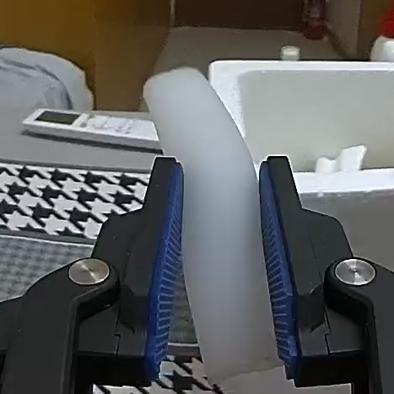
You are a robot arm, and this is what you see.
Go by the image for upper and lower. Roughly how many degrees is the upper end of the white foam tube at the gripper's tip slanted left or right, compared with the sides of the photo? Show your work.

Ends: upper (192,67); lower (248,377)
Result: Left by 10 degrees.

